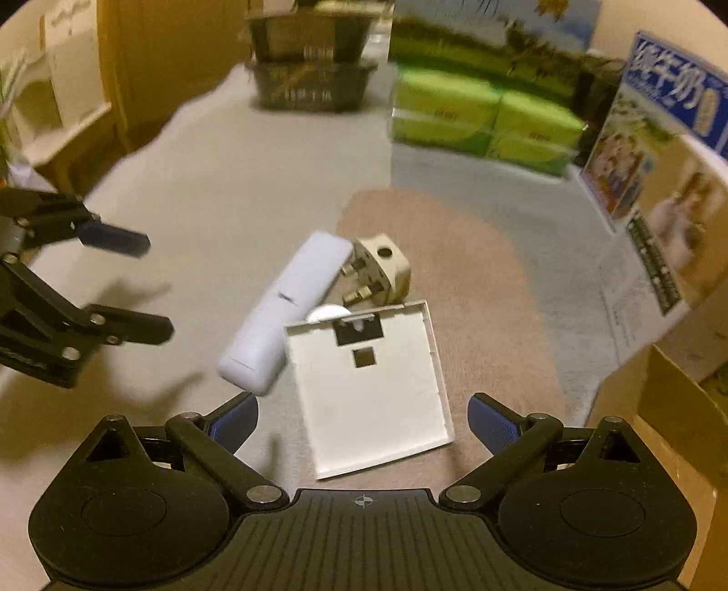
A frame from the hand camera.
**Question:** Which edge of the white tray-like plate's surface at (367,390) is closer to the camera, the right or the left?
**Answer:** left

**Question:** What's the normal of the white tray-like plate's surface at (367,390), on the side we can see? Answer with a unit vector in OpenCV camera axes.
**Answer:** (0.21, -0.25, -0.95)

